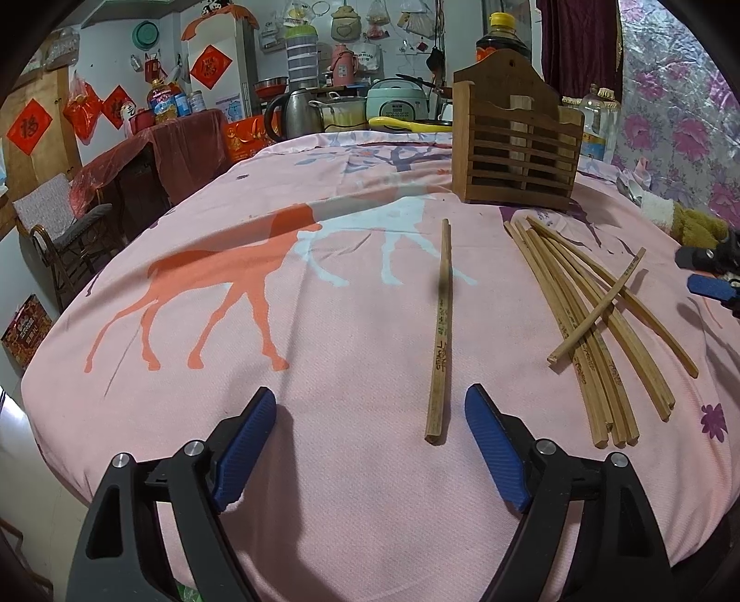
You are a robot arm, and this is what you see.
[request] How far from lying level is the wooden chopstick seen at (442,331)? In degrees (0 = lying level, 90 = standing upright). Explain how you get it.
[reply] Ends: upper (446,219); lower (432,443)
Axis, lower to upper (right, down, forward): [0.22, -0.64, 0.73]
Up: [-0.04, -0.75, -0.66]
Result: 1 deg.
